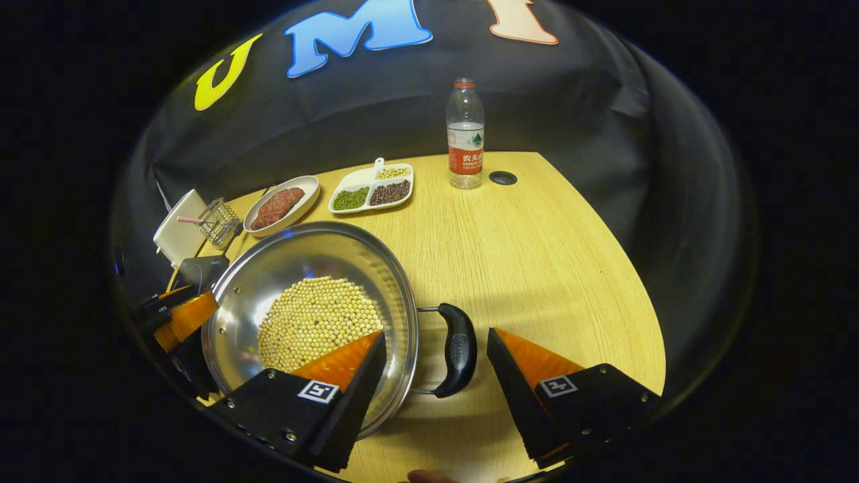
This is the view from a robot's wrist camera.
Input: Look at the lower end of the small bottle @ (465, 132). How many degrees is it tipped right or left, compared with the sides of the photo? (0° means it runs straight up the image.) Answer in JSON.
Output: {"direction": "right", "degrees": 1}
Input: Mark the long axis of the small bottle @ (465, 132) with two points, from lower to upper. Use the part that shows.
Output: (465, 188) and (463, 78)
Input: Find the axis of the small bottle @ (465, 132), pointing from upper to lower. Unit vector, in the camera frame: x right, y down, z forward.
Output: x=0.06, y=0.79, z=0.61
